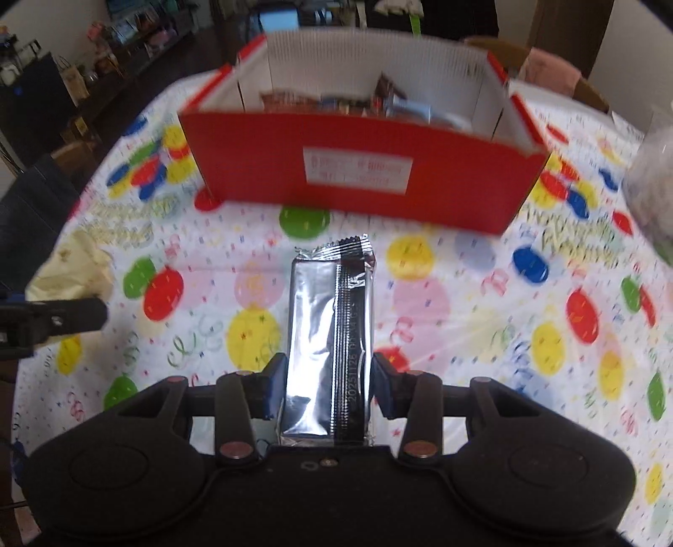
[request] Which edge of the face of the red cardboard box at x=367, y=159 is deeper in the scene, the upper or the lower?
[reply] Lower.
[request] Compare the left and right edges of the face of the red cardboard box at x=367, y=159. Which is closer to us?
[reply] Right.
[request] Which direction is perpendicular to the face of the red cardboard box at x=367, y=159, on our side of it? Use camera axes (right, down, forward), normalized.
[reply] x=-0.17, y=0.89, z=-0.43
